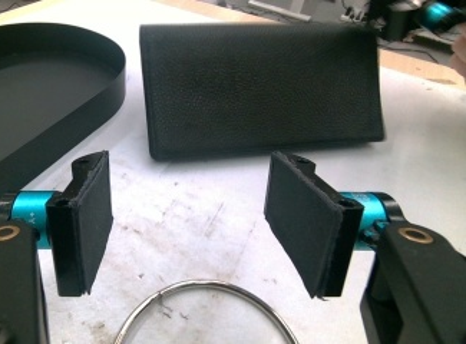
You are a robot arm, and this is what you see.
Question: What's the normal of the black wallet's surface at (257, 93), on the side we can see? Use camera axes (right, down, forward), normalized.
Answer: [0.36, 0.04, -0.93]

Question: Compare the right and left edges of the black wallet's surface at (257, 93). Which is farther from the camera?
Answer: Right.

